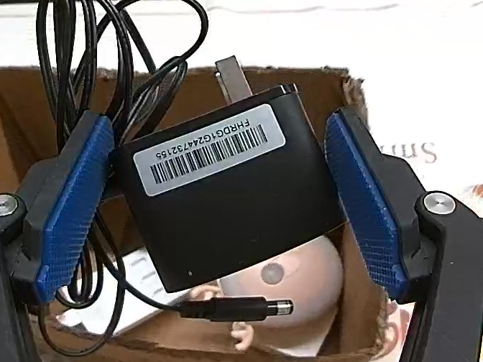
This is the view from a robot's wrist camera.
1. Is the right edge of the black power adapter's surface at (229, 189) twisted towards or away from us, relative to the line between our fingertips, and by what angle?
Away from us by 1 degree
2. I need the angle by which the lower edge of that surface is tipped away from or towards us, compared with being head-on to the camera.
Towards us by 8 degrees
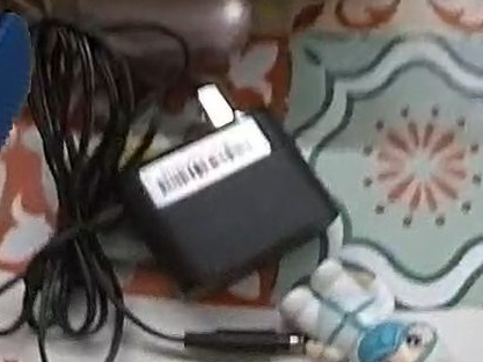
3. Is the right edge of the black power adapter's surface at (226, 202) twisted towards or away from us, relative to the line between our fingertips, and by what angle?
Away from us by 6 degrees
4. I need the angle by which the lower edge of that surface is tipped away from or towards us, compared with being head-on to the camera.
Towards us by 14 degrees
